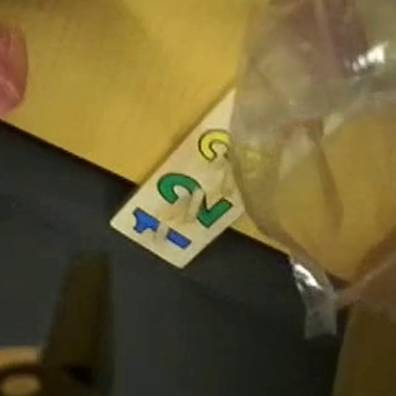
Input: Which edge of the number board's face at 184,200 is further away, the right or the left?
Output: Left
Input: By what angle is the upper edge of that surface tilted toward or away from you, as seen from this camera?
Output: 41° toward
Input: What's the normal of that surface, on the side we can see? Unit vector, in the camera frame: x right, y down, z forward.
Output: x=-0.22, y=0.64, z=-0.74
